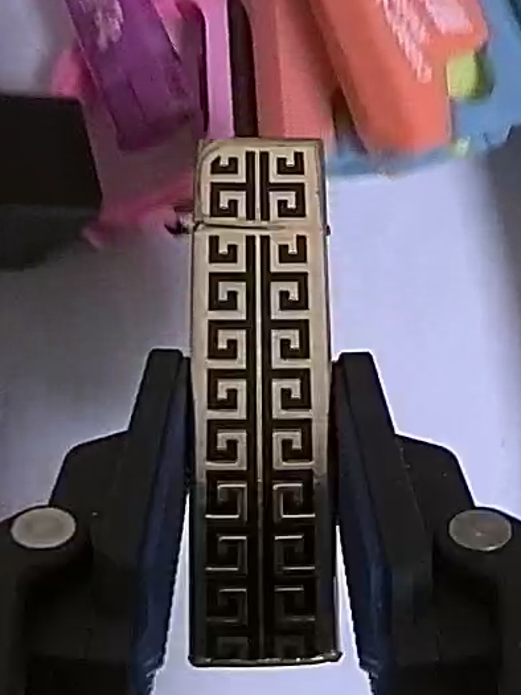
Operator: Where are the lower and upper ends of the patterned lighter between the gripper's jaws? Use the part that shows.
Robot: (260, 666) and (258, 139)
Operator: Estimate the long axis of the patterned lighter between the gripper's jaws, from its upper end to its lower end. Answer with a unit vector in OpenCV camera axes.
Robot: [0.01, 0.96, -0.29]
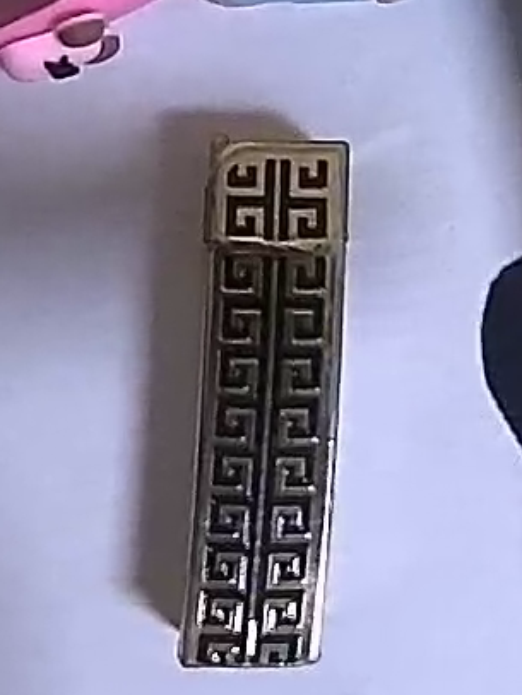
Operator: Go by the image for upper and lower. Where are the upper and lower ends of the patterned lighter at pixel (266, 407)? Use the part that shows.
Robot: (279, 141) and (241, 669)
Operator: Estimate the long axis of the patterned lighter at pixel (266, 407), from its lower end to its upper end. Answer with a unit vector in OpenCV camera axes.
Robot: [0.04, -1.00, -0.06]
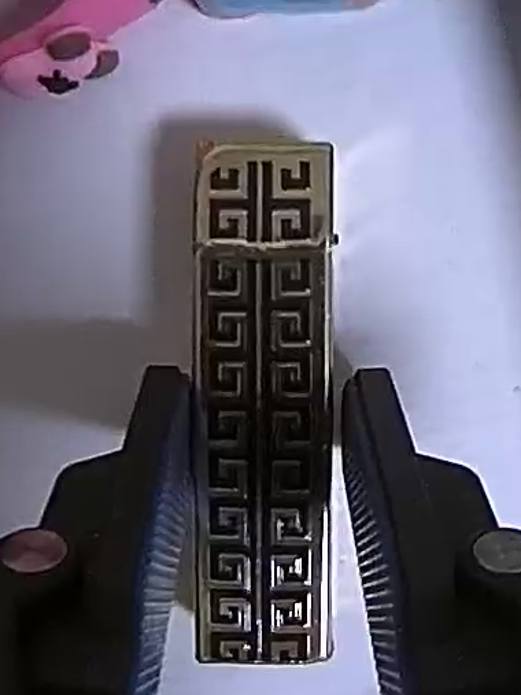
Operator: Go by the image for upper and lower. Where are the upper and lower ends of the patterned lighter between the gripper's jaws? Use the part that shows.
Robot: (267, 140) and (258, 666)
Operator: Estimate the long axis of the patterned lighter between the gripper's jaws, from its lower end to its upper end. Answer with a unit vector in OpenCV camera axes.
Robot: [0.02, -1.00, -0.08]
